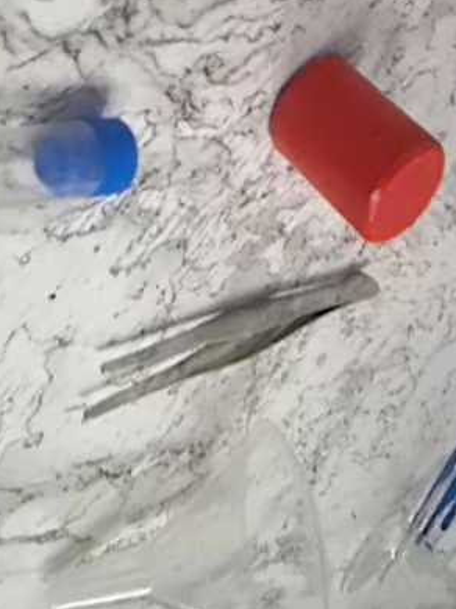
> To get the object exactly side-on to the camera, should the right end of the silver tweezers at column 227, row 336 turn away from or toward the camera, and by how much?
turn it toward the camera by 41°
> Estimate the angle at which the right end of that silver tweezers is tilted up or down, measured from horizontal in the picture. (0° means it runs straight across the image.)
up by 22°
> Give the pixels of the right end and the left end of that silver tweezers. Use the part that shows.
column 373, row 277 and column 79, row 395
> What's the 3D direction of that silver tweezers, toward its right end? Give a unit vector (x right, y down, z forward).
(0.72, -0.24, 0.66)
